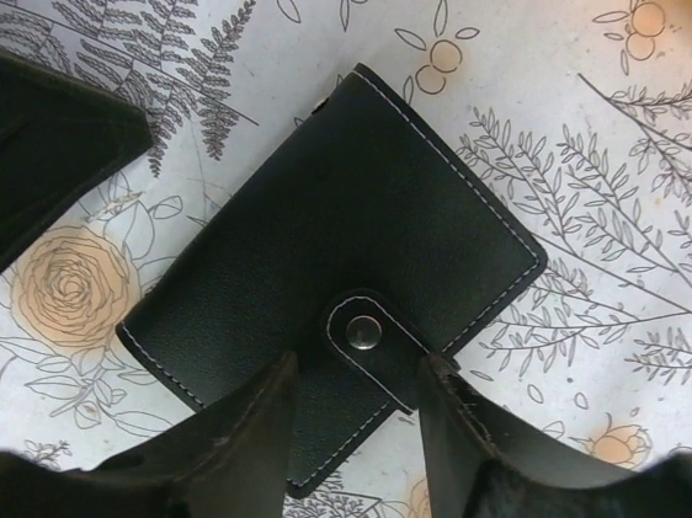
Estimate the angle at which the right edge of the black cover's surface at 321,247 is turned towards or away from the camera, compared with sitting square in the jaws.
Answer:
1° towards the camera
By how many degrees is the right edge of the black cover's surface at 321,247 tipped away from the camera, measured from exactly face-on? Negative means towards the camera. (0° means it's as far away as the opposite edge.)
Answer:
-6
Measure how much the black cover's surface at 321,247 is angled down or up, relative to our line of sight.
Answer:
2° down
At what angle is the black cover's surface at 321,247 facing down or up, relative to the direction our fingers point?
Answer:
42° up
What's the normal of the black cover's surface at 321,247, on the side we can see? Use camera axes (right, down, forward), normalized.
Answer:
(-0.05, 0.06, -1.00)
